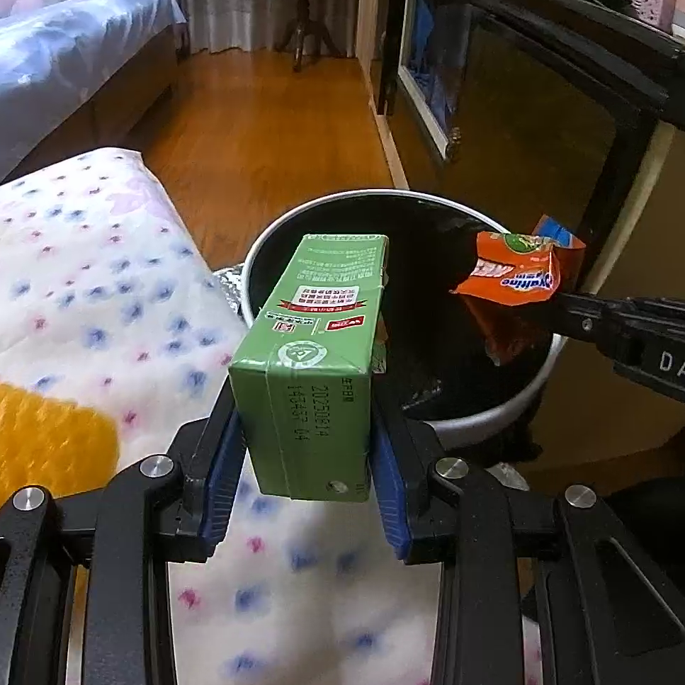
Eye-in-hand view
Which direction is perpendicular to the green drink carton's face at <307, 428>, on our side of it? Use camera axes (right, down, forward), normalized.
[-0.11, 0.55, -0.83]
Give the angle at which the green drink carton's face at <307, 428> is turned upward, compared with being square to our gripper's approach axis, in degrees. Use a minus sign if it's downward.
-10
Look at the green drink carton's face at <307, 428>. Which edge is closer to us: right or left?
Right
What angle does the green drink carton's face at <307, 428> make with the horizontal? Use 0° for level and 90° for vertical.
72°
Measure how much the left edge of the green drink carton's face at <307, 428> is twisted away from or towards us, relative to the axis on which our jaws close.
11° away
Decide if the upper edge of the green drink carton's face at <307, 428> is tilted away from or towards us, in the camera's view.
Towards
